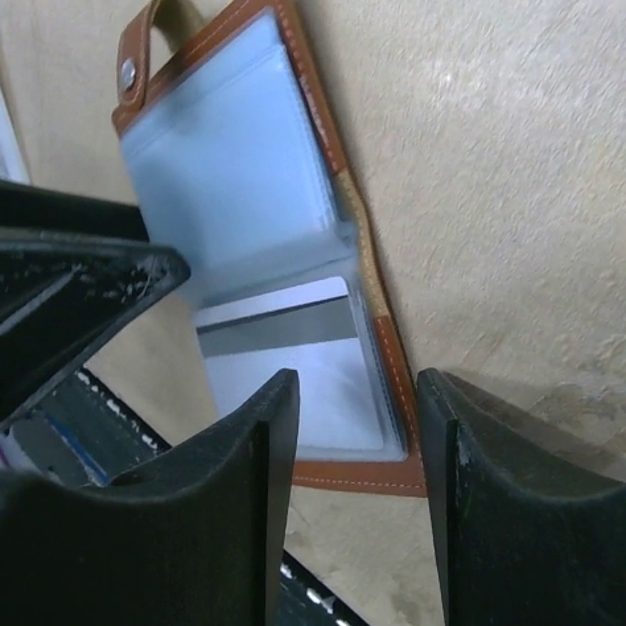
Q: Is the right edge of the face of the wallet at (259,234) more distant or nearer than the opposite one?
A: nearer
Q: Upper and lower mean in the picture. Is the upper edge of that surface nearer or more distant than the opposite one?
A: nearer
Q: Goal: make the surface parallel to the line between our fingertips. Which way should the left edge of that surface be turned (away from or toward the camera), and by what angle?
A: turn it 34° toward the camera
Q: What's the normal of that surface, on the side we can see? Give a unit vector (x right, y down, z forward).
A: (-0.64, 0.25, -0.73)
